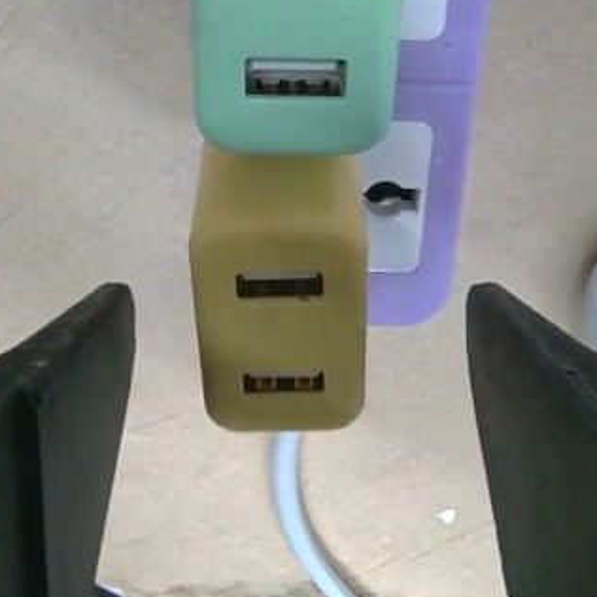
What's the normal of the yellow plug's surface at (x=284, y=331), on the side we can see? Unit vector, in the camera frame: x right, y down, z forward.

[-0.01, 0.59, -0.81]

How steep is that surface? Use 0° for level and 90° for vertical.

1°

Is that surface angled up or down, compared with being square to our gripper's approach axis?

Up

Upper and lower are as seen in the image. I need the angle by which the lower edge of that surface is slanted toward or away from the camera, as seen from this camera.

Away by 39°

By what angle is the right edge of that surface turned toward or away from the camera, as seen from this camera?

Toward by 1°

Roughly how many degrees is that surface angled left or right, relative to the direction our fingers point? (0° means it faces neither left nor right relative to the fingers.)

0°

